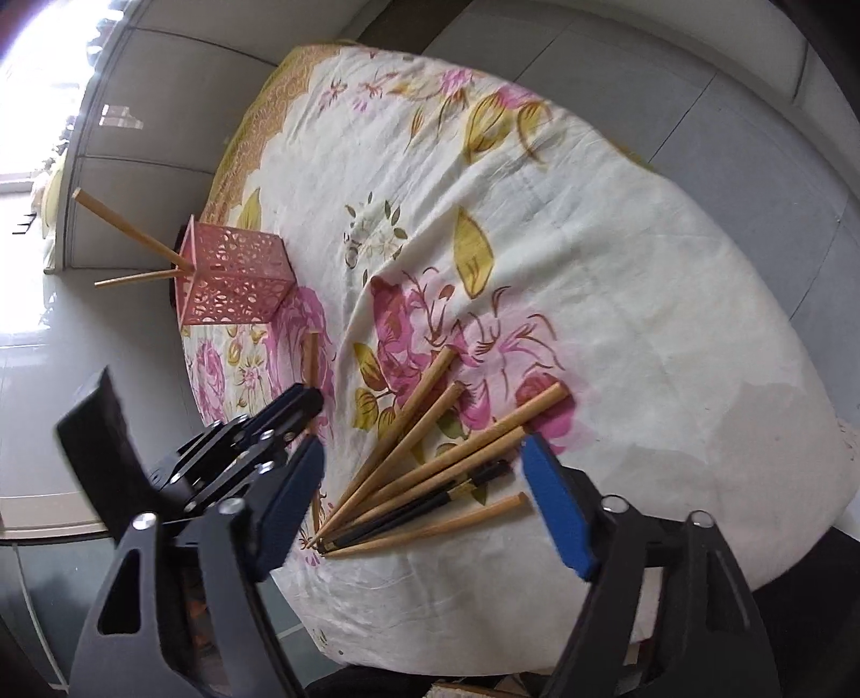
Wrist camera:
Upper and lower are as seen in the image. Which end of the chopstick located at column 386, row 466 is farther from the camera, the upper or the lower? The lower end.
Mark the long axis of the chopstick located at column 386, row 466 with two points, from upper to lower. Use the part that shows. column 461, row 383 and column 309, row 545
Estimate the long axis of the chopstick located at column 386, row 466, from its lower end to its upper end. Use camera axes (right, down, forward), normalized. [0.56, -0.73, -0.40]
